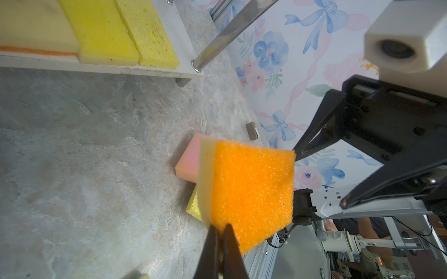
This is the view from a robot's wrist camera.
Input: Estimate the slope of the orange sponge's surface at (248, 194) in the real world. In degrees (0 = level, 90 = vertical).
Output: 22 deg
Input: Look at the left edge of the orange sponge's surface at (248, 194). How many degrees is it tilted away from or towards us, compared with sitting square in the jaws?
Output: 39 deg towards us
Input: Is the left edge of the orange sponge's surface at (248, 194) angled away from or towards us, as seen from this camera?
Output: Towards us
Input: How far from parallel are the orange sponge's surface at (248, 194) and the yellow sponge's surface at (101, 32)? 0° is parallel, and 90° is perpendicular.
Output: 21 deg
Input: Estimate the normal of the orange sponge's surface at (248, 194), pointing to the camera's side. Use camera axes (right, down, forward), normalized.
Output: [0.65, -0.01, -0.76]
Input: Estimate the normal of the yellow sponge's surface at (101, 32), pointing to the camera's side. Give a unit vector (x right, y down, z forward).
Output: [0.75, -0.31, -0.58]
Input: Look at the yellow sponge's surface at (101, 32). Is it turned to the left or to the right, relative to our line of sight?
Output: To the right
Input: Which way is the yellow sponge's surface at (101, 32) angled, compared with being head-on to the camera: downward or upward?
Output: Upward
